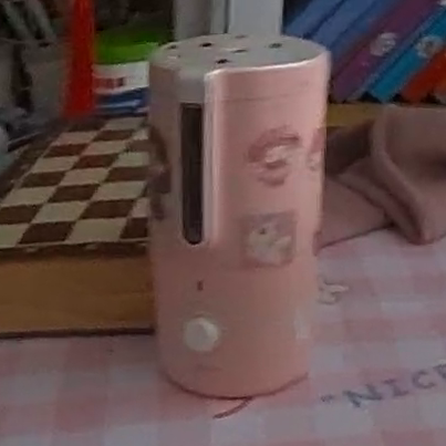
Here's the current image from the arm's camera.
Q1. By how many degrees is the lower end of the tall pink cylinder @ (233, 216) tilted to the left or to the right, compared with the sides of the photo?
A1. to the left by 2°

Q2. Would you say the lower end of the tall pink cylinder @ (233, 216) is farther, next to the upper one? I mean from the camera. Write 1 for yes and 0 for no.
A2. 1

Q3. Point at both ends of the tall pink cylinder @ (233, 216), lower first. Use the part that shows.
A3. (232, 399) and (245, 34)

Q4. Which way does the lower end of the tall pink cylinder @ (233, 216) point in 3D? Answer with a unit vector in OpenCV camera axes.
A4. [-0.01, 0.92, 0.38]

